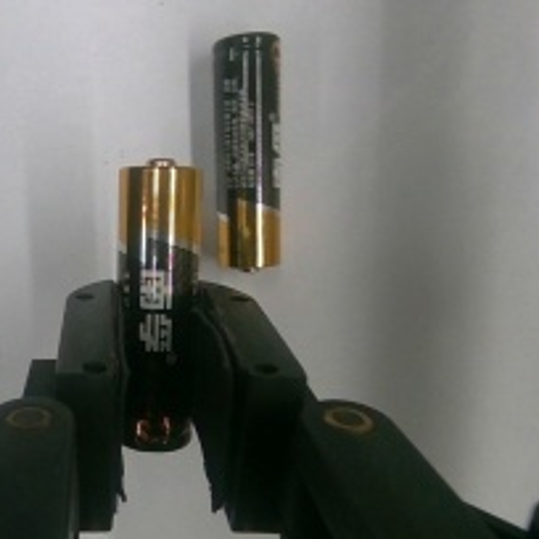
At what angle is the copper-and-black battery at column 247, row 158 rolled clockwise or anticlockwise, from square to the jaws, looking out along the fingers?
4° anticlockwise
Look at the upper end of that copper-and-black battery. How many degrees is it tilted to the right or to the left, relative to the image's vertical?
1° to the left
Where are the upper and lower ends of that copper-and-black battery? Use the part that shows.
column 245, row 34 and column 249, row 270
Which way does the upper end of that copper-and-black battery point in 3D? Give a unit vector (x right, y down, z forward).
x=-0.02, y=-0.99, z=-0.11
